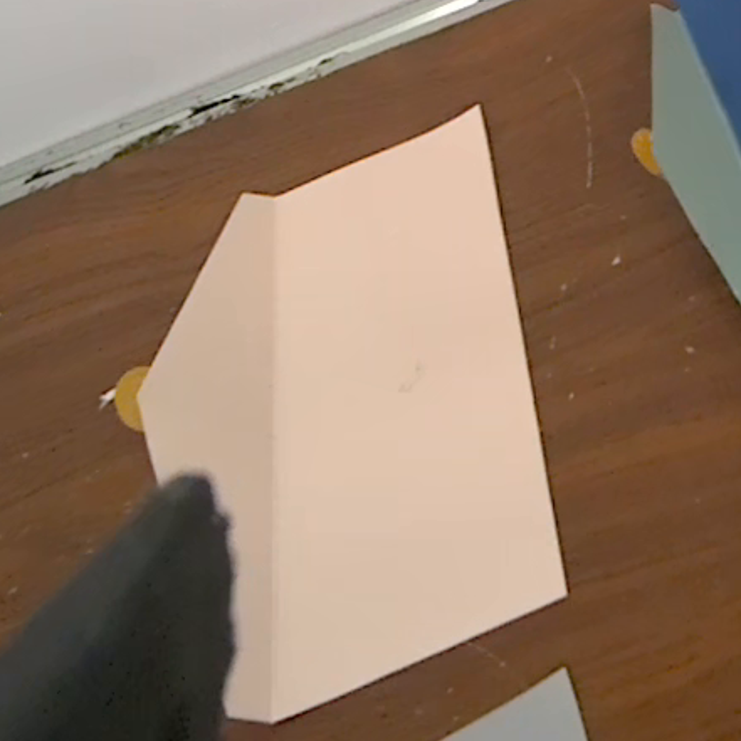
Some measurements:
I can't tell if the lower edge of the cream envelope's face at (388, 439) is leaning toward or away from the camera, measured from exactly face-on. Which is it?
Toward
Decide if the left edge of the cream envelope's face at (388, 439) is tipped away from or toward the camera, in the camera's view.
Away
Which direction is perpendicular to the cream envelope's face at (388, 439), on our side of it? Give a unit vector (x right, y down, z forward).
[-0.42, -0.43, -0.80]
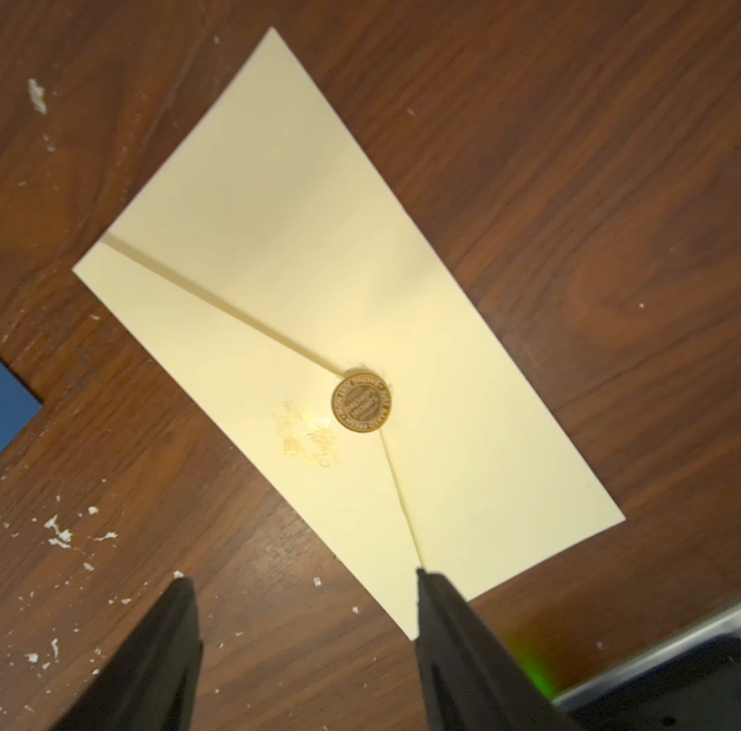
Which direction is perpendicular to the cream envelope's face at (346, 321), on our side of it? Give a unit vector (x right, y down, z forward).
[0.11, 0.23, -0.97]
